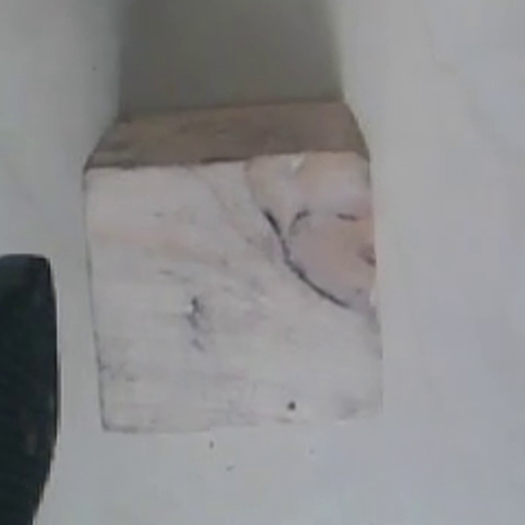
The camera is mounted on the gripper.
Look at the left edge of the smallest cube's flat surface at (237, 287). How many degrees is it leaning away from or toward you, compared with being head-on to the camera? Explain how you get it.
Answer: Normal (right, down, forward): (-0.02, 0.27, -0.96)
Result: 2 degrees away from me
